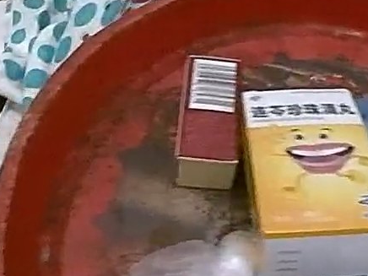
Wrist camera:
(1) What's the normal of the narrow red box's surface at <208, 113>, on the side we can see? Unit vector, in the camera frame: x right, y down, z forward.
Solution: x=0.03, y=-0.52, z=-0.86
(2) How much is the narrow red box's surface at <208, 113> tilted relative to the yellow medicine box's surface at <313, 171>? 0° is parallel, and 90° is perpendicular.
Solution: 20°
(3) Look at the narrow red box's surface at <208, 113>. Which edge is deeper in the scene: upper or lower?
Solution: upper
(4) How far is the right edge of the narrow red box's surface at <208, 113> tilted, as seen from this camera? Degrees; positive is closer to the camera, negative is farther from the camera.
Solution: -5
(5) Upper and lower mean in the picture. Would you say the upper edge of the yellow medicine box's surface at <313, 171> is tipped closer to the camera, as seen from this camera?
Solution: no
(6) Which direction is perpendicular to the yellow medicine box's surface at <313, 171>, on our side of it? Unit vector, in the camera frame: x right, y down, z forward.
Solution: x=-0.06, y=-0.77, z=-0.63
